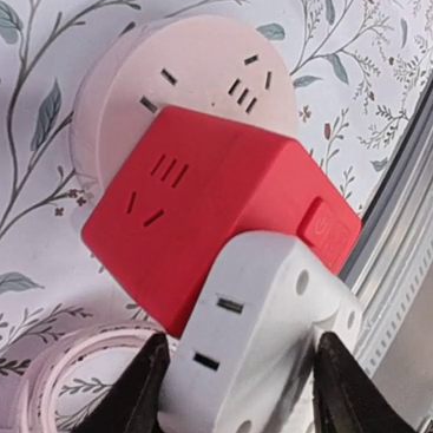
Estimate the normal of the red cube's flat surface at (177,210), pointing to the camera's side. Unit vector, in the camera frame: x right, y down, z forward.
x=-0.57, y=-0.40, z=-0.71
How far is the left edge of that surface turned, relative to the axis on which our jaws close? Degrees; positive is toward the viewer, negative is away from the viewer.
-32
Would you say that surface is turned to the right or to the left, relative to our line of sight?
To the left
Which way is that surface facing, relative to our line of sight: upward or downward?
Upward
